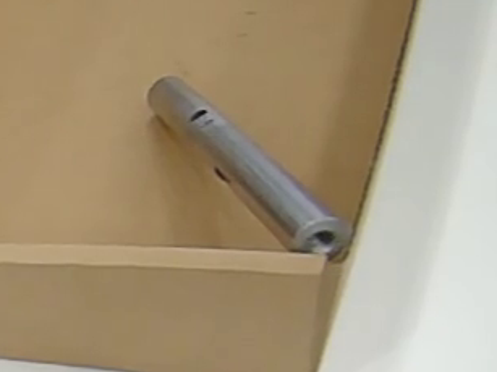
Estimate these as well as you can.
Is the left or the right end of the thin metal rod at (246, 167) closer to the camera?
Right.
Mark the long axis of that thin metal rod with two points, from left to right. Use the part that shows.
(156, 82) and (336, 258)
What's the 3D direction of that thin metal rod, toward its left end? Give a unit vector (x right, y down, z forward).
[-0.36, -0.41, 0.84]
